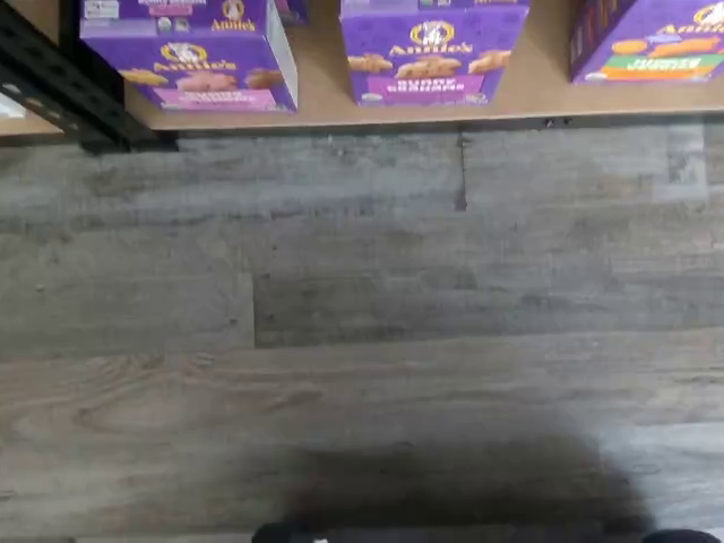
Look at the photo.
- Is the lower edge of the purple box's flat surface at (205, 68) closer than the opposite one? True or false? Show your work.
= Normal (right, down, forward): (0.01, 1.00, -0.07)
Result: false
